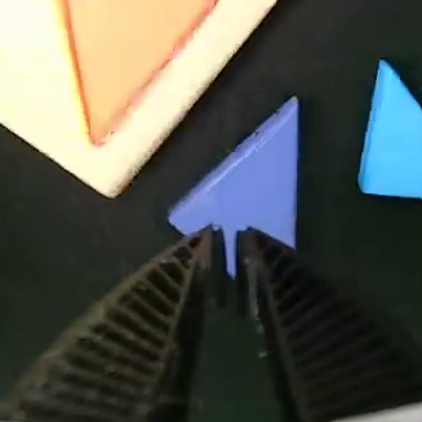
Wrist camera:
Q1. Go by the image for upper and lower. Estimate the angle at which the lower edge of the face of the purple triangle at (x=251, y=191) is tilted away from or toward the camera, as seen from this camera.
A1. 25° away from the camera

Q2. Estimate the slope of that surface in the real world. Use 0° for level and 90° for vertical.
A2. 3°

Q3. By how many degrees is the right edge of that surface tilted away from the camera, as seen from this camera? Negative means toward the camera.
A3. -5

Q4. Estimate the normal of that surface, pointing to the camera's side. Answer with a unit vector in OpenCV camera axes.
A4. x=-0.14, y=0.45, z=-0.88

